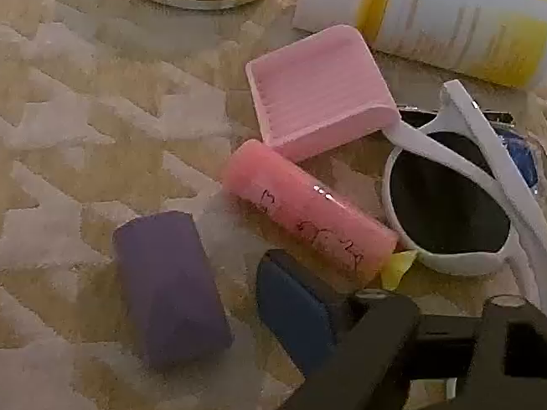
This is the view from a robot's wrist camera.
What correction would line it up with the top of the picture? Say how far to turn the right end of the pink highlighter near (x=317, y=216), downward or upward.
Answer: turn it 34 degrees up
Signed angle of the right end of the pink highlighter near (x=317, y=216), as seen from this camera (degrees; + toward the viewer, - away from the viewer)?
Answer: 8
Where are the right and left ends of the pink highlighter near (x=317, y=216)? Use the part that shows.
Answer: (x=403, y=275) and (x=230, y=157)
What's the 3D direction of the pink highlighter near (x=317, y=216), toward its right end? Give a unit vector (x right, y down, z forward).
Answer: (0.81, 0.55, -0.20)
